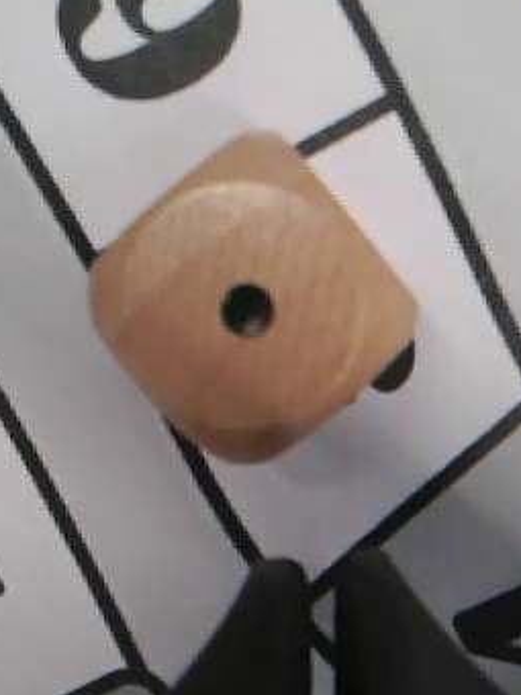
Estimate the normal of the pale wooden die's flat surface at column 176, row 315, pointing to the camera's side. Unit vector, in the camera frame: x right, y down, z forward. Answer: x=-0.07, y=0.09, z=-0.99
